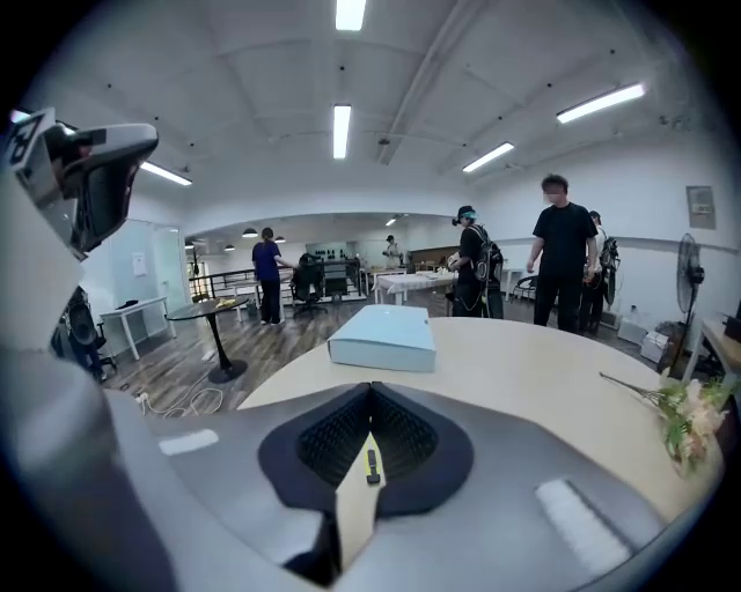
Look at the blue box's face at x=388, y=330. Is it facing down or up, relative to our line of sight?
up
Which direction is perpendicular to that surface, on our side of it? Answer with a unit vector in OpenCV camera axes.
x=0.01, y=-0.98, z=-0.18
